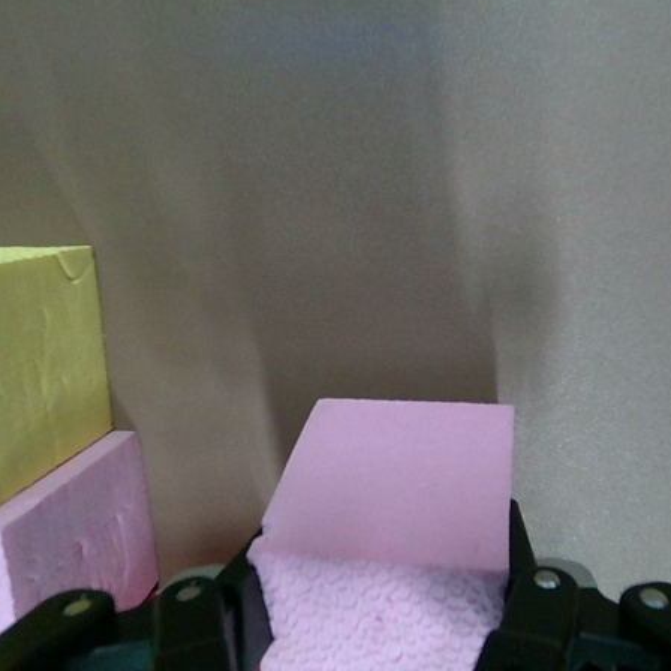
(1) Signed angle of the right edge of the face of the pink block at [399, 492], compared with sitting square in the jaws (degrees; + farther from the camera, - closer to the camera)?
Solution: -1
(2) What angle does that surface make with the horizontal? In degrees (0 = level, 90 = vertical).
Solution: 77°.
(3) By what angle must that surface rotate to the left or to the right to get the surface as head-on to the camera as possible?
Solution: Turn it 4° to the right.
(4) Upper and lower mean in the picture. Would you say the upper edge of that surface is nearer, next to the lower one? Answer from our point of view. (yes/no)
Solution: No.
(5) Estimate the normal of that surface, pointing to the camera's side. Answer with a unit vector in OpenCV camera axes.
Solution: (-0.09, -0.90, -0.43)
